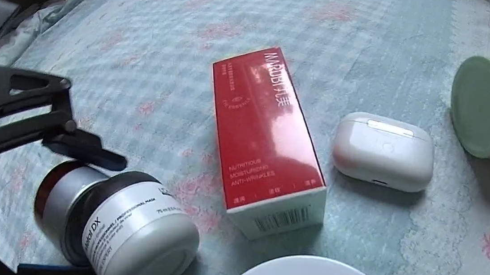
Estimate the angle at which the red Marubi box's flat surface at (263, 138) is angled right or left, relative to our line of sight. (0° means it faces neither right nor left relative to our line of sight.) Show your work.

Normal (right, down, forward): x=-0.23, y=-0.56, z=-0.80
Result: 12° left

